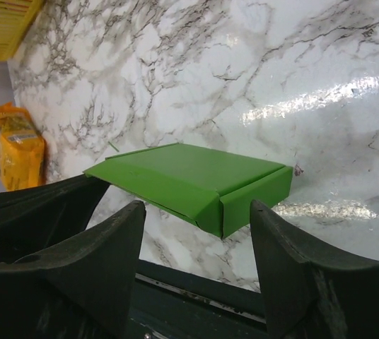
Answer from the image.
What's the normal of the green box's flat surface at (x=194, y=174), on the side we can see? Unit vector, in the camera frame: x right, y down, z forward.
[-0.04, -0.95, -0.31]
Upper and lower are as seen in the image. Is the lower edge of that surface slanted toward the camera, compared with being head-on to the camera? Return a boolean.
true
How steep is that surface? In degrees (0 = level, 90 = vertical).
85°
